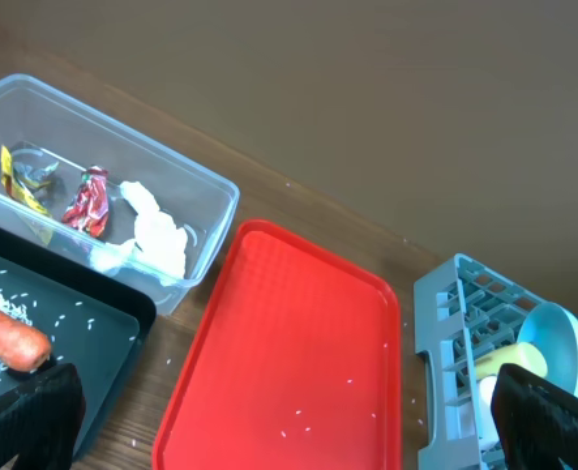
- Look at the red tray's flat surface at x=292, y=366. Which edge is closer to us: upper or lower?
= Lower
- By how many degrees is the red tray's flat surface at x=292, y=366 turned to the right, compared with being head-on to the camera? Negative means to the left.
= 29
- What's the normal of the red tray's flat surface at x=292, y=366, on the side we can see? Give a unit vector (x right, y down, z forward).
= (0.44, -0.60, -0.67)
